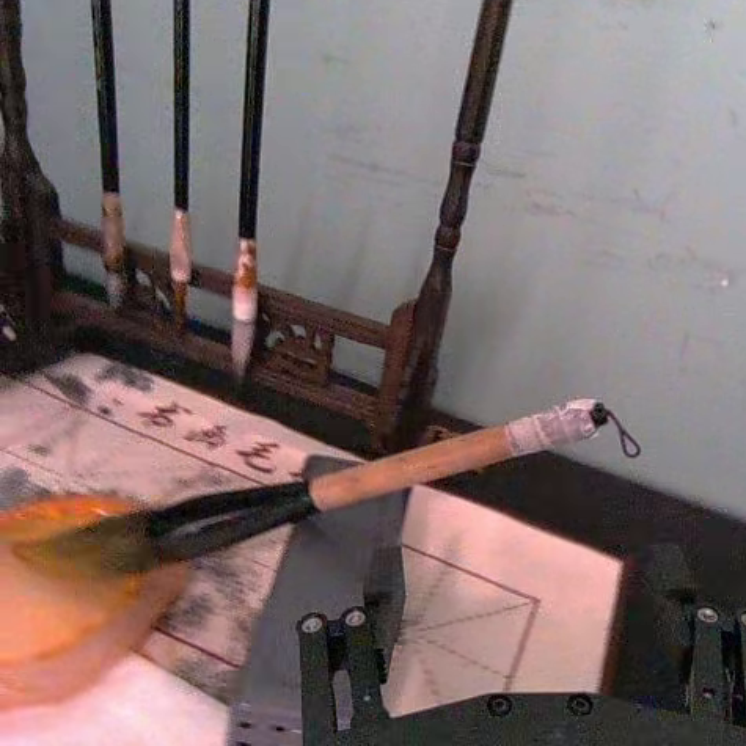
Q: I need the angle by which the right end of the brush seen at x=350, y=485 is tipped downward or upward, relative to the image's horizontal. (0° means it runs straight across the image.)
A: Up by 15°
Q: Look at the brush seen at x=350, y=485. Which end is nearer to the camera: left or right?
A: Right
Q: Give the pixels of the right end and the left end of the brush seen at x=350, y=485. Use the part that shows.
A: x=611, y=413 and x=17, y=576
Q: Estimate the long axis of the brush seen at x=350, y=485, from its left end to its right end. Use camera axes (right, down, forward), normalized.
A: [0.87, -0.28, -0.41]
